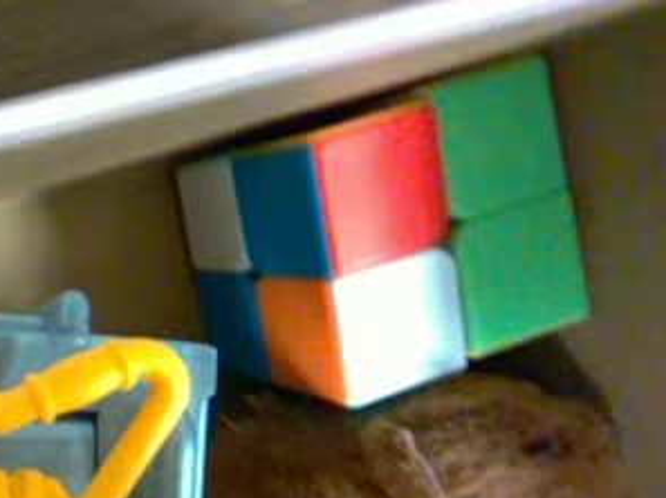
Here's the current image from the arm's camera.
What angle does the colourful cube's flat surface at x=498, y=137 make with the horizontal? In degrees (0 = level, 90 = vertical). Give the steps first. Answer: Normal (right, down, forward): (0.56, -0.01, -0.83)
Up: (0.56, -0.04, -0.83)
Result: 1 deg
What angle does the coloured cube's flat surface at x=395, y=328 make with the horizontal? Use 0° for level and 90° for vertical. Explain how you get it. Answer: Normal (right, down, forward): (0.54, 0.00, -0.84)
Up: (0.56, -0.04, -0.83)
Result: 3 deg
